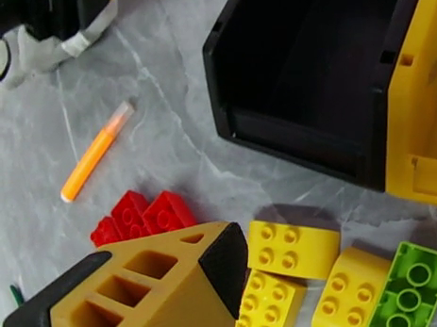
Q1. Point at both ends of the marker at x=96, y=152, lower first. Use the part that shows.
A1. x=64, y=201 and x=131, y=103

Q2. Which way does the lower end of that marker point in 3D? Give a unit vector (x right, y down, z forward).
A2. [-0.64, 0.74, 0.19]

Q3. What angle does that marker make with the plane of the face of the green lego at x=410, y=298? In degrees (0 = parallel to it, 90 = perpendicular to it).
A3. 0 degrees

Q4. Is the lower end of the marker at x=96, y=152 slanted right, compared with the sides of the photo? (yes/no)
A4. no

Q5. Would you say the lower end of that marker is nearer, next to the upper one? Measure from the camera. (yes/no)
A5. no

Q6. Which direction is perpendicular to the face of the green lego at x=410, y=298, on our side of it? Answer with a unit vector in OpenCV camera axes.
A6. [-0.56, -0.27, -0.78]

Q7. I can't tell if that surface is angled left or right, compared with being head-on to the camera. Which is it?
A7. left

